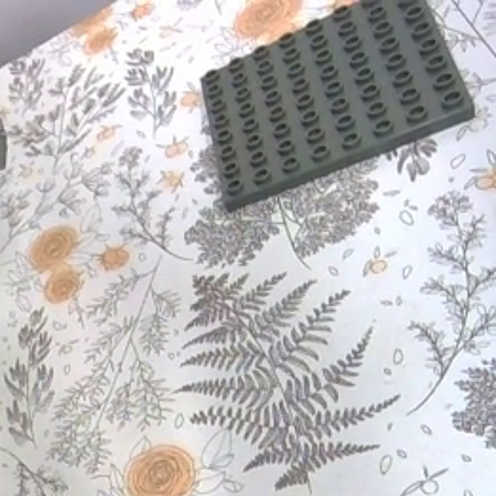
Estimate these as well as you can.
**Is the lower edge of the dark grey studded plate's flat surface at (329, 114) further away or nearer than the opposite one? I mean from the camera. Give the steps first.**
Normal (right, down, forward): [-0.26, -0.63, -0.73]
Result: Nearer

